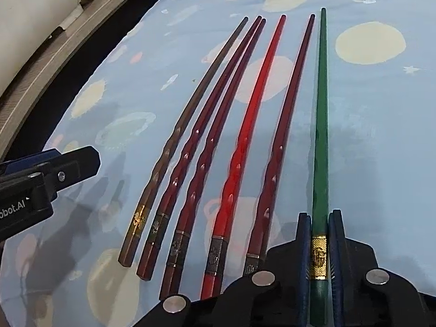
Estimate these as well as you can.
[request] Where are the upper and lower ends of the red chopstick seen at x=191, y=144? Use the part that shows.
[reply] x=259, y=17 and x=142, y=279
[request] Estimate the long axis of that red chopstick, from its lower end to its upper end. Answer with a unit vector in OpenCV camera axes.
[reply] (0.33, -0.85, 0.40)
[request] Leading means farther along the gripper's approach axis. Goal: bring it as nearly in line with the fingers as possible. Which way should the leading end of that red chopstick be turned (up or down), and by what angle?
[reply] Turn it 43° down.
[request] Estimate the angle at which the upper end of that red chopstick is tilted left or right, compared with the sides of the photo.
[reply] 24° right.
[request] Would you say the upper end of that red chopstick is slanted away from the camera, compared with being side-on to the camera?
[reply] Yes.
